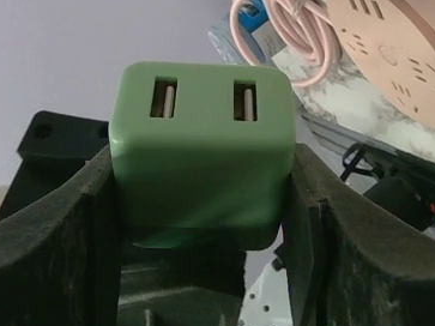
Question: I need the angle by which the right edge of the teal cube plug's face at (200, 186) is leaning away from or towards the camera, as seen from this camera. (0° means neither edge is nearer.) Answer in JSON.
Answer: {"direction": "towards", "degrees": 2}

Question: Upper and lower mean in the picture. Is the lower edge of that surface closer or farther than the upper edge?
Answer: Farther

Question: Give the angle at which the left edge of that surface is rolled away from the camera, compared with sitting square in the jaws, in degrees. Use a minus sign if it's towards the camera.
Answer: 0

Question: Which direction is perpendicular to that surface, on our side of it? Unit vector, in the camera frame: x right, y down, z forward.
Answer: (0.00, 0.74, -0.67)

